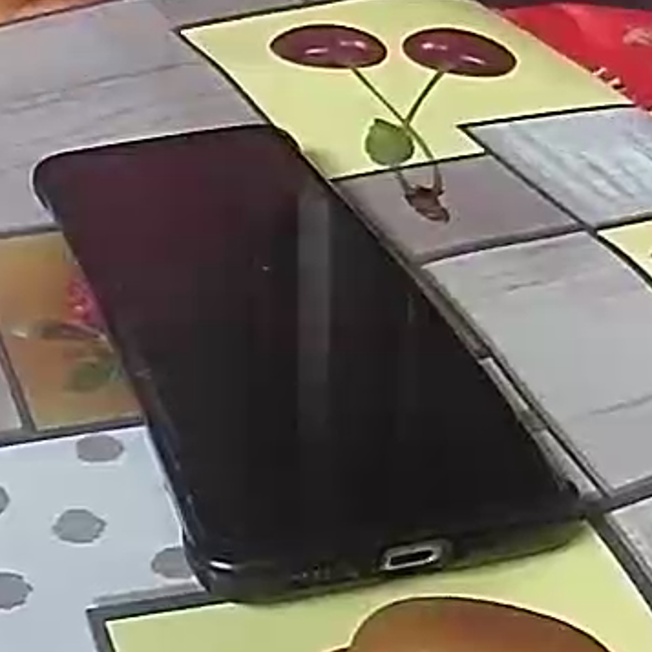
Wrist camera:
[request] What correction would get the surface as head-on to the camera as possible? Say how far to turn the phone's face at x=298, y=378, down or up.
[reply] turn it 53 degrees down
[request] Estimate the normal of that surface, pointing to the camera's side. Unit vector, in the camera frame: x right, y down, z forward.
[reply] x=0.04, y=-0.83, z=-0.56
